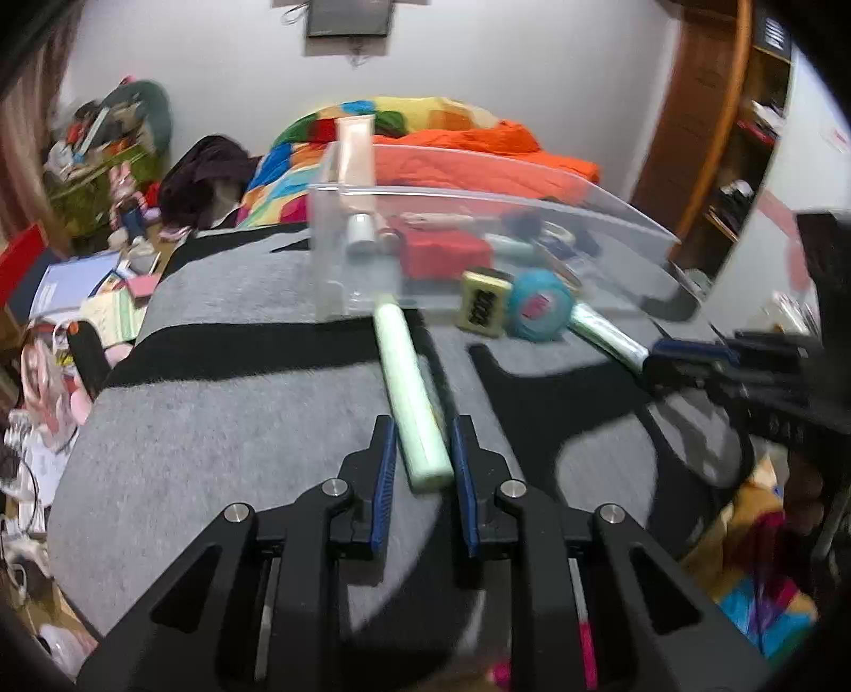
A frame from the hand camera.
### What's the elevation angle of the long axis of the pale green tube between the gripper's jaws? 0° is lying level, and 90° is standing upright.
0°.

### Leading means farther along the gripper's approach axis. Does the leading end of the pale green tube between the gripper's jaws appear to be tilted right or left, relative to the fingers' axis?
Left.

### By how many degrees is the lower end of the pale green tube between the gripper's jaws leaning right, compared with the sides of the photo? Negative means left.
15

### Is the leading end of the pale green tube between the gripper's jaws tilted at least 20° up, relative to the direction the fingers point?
Yes.

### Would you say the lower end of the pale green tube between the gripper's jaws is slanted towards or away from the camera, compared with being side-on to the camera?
Towards.

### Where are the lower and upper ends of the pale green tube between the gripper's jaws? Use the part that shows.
[434, 489] and [384, 296]

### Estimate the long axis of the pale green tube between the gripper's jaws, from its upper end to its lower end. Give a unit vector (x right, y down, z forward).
(0.23, 0.68, -0.70)

